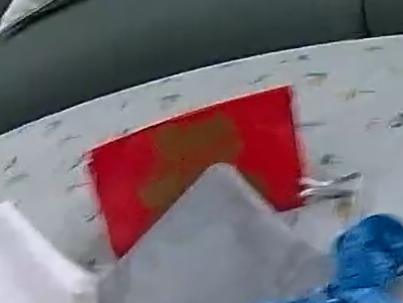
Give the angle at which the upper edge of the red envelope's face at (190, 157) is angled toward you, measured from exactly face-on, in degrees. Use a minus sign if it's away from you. 3
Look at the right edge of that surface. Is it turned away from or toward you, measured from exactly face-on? Toward.
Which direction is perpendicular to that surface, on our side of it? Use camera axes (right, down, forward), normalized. (-0.15, 0.03, -0.99)
